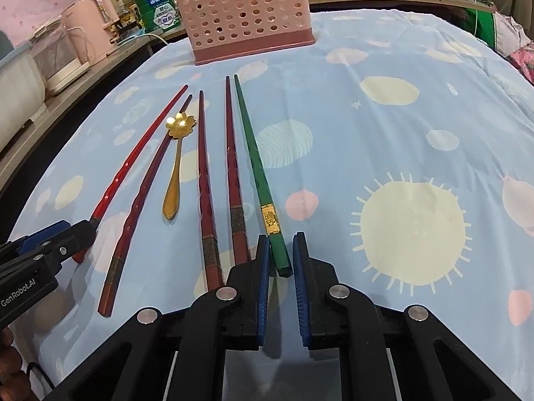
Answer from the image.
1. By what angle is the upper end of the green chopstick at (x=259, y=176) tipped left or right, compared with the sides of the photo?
14° left
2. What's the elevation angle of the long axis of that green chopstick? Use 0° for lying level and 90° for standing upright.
1°
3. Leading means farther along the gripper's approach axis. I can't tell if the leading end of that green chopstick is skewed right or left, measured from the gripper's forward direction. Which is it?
left
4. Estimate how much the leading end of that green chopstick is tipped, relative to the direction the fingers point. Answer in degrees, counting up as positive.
29
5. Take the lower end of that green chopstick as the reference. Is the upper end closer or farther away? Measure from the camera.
farther away
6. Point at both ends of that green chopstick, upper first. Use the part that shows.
(x=235, y=74) and (x=286, y=277)
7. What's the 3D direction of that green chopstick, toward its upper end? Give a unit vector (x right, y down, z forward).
x=-0.19, y=-0.73, z=0.66
